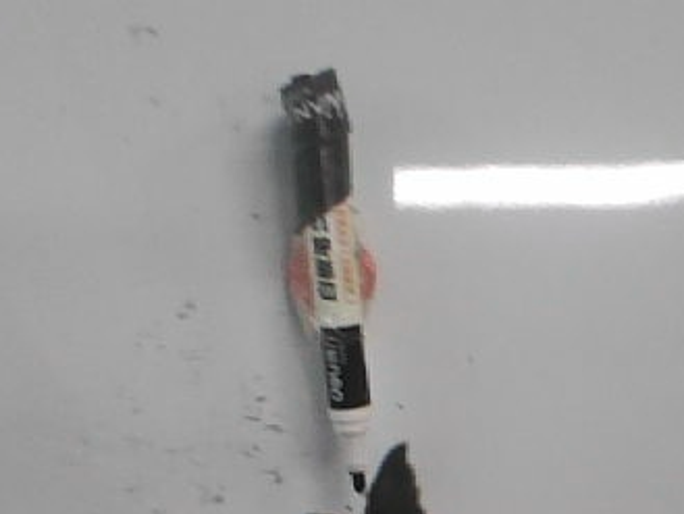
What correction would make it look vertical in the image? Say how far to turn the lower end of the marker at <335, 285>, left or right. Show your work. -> Ends: lower <358, 492>; upper <312, 71>
Result: turn it 6 degrees left
